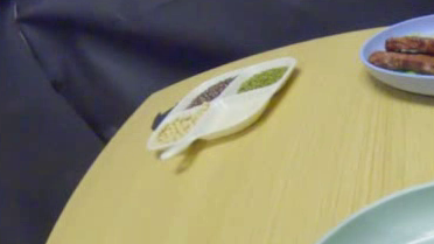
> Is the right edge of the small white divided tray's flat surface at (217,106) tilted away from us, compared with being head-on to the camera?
no
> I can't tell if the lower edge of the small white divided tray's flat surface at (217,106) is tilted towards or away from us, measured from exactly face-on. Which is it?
towards us
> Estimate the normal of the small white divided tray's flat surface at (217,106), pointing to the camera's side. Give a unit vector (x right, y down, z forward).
[-0.47, -0.77, -0.43]
